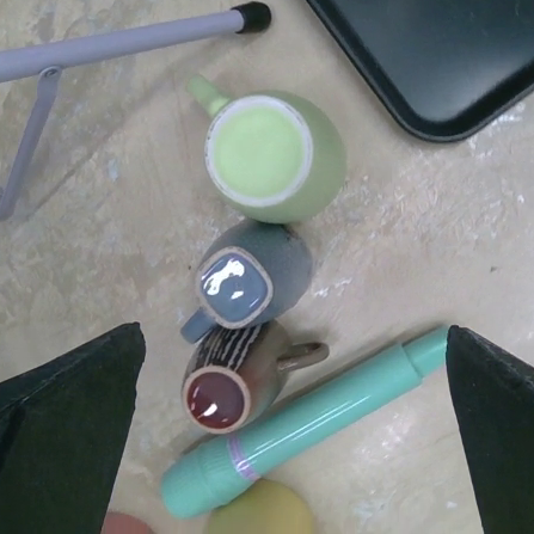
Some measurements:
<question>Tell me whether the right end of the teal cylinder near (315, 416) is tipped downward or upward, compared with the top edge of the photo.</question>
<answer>Up.</answer>
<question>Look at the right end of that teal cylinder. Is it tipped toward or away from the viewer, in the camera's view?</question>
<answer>Toward.</answer>
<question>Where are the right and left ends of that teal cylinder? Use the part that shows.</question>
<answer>(452, 336) and (163, 502)</answer>
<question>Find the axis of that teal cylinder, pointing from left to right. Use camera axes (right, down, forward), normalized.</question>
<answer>x=0.85, y=-0.51, z=-0.16</answer>
